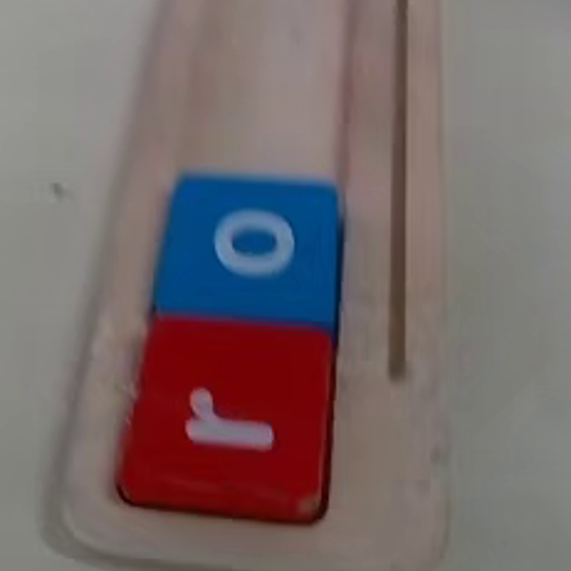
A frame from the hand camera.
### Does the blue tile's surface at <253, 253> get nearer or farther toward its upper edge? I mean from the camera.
farther

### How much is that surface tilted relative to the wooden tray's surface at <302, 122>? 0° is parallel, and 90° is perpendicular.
2 deg

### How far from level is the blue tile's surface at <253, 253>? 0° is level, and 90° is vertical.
3 deg

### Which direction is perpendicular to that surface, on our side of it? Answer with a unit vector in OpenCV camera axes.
[0.03, -0.59, -0.81]

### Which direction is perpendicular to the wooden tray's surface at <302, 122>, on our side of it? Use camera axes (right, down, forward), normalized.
[0.03, -0.56, -0.83]

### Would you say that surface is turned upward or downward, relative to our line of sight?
up

